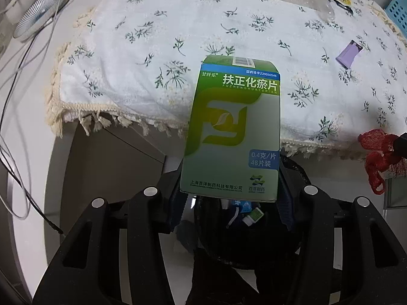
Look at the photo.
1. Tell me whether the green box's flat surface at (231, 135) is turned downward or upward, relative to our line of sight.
up
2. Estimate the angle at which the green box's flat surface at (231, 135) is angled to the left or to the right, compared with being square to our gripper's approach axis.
2° right
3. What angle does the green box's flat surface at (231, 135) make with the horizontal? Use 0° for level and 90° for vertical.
5°
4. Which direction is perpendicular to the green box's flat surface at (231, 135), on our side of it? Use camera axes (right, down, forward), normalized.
(-0.09, -0.14, -0.99)
